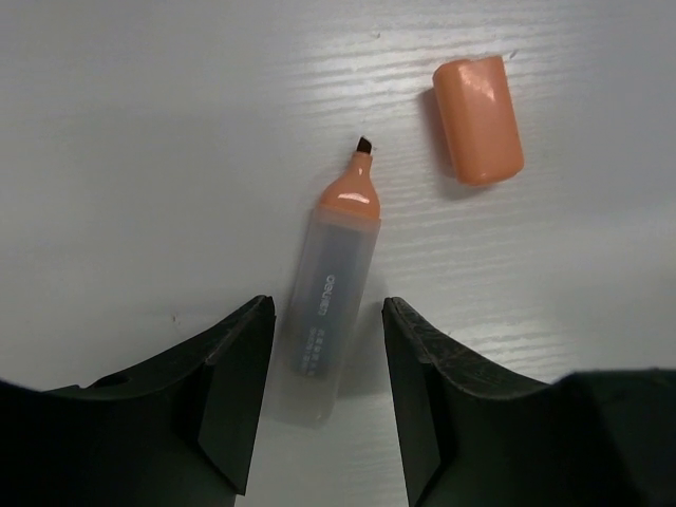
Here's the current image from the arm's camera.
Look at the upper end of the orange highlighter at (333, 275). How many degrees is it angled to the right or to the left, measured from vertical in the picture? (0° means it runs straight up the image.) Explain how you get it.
Ends: upper (363, 138); lower (302, 416)
Result: 12° to the right
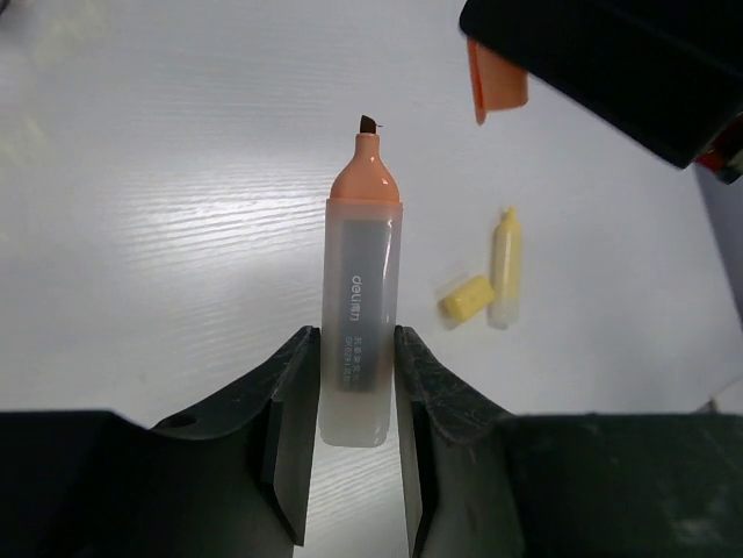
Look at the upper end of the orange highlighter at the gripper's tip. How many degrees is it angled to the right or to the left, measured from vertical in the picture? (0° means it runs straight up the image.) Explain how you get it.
Ends: upper (370, 117); lower (352, 447)
Result: 3° to the right
